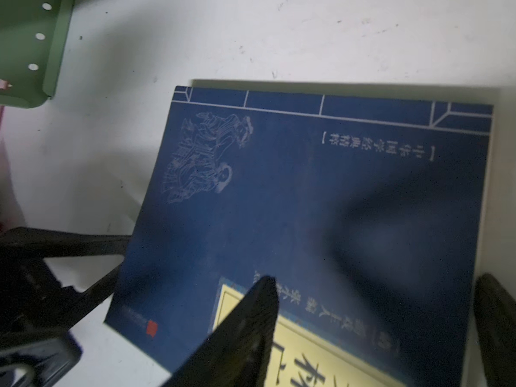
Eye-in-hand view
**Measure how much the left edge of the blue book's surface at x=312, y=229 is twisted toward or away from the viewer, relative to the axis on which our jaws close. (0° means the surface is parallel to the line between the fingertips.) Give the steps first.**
Normal (right, down, forward): [-0.72, 0.00, -0.69]
Line between the fingertips: [0.93, 0.05, -0.37]
Result: 25 degrees away

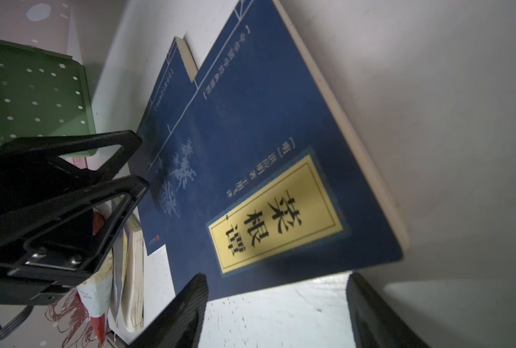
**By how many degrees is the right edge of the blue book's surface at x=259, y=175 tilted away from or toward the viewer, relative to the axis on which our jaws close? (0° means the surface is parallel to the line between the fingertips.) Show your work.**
Normal (right, down, forward): [-0.71, 0.07, -0.70]
Line between the fingertips: [0.99, 0.01, -0.10]
Result: 39 degrees toward

